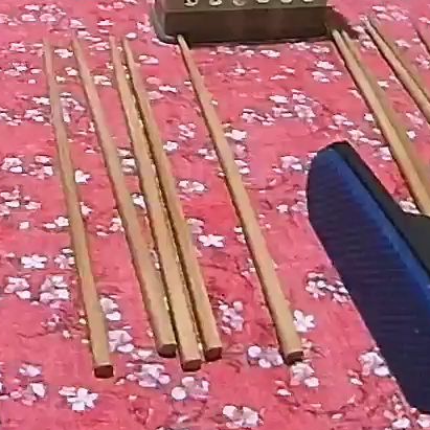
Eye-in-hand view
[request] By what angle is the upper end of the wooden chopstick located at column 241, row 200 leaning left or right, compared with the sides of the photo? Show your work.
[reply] Ends: upper column 181, row 38; lower column 295, row 363
Result: left by 19 degrees
